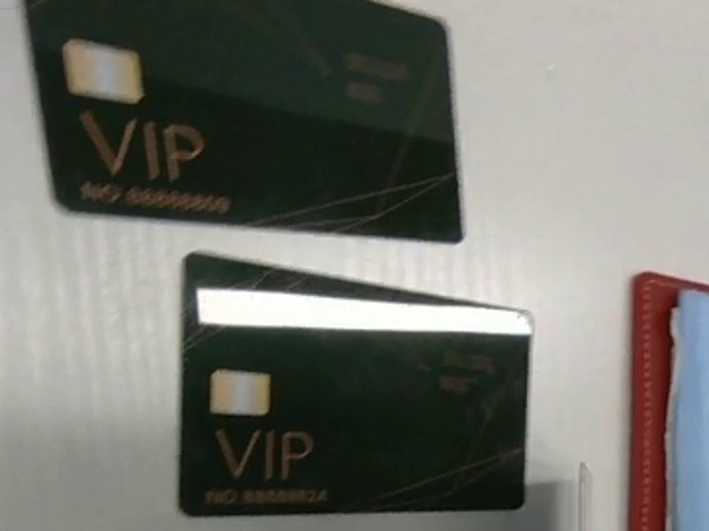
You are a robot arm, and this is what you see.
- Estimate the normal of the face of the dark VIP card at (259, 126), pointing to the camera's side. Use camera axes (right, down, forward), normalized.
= x=0.40, y=-0.16, z=-0.90
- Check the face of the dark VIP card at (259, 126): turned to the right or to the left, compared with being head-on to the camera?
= To the right.
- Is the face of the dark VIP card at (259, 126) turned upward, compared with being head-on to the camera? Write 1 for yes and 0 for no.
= 1
